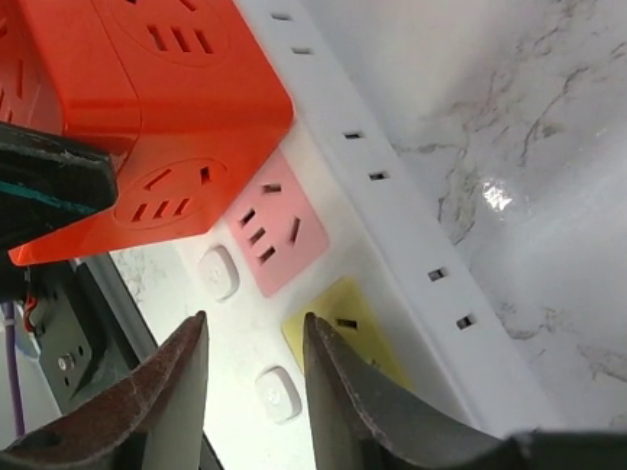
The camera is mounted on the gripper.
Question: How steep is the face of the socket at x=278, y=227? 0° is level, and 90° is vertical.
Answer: 0 degrees.

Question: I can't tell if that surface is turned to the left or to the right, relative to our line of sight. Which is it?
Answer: To the left.

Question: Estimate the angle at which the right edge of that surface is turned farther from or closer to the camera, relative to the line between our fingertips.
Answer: Closer to the camera by 48 degrees.

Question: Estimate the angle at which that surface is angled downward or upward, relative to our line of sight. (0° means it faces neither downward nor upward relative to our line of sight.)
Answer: Downward by 12 degrees.

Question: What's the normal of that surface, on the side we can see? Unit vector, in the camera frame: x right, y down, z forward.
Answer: x=-0.68, y=0.16, z=-0.72

